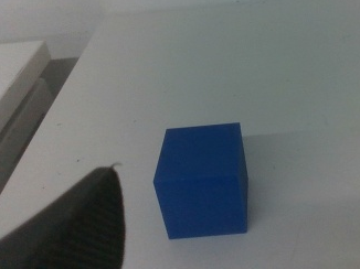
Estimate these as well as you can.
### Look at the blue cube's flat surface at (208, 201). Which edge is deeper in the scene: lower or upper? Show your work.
Normal (right, down, forward): x=-0.06, y=0.64, z=-0.77
Result: The lower edge.

